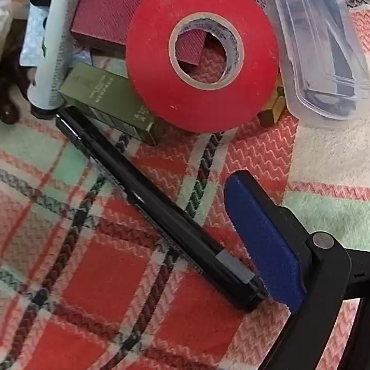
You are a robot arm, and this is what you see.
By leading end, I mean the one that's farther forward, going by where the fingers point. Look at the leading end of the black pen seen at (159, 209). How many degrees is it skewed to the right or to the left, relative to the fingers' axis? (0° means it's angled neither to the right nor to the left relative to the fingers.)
35° left

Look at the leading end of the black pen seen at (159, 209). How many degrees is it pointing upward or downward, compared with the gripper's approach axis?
18° up

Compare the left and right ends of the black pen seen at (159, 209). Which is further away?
left

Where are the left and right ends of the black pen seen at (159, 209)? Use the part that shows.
(61, 109) and (259, 303)

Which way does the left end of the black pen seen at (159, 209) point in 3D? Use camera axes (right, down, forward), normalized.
(-0.70, -0.62, 0.35)

